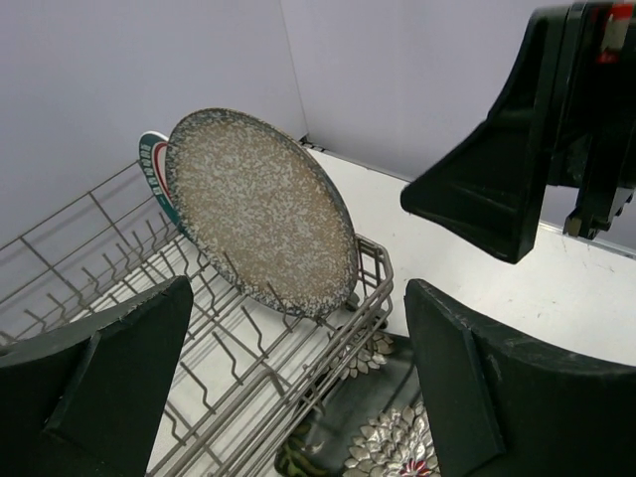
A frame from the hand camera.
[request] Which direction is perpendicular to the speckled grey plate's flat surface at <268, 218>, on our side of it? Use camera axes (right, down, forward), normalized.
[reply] (-0.52, 0.55, -0.66)
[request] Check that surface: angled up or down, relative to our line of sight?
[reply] down
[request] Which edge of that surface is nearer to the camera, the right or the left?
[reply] the right edge
